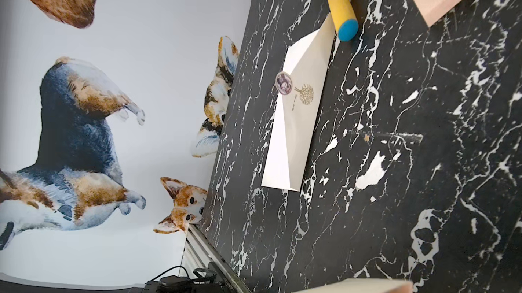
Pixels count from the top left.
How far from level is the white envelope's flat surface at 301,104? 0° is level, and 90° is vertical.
78°.
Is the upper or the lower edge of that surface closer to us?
The lower edge.
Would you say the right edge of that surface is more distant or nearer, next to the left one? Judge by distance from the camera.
More distant.
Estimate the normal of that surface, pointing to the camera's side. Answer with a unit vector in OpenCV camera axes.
(0.31, -0.09, -0.95)
